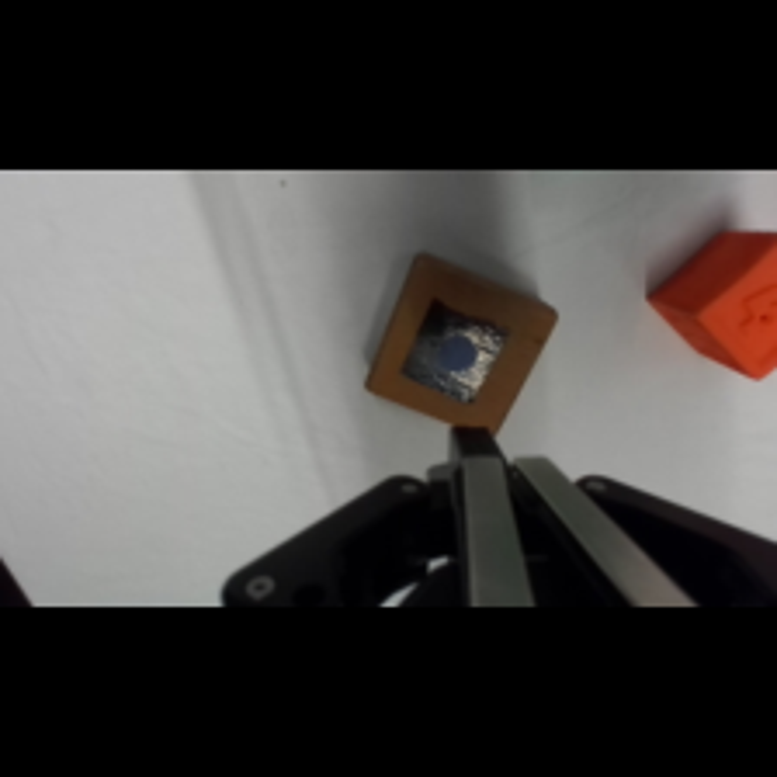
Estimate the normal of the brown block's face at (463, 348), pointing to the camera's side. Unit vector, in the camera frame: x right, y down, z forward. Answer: [-0.05, 0.33, -0.94]
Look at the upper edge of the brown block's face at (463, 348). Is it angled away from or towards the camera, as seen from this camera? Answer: towards
